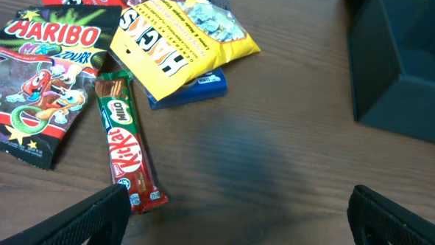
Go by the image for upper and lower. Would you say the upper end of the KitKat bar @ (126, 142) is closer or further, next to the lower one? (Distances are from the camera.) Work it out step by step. Ends: upper (108, 73); lower (143, 212)
Axis, lower to upper (right, down, forward): [-0.38, -0.82, 0.43]
Result: further
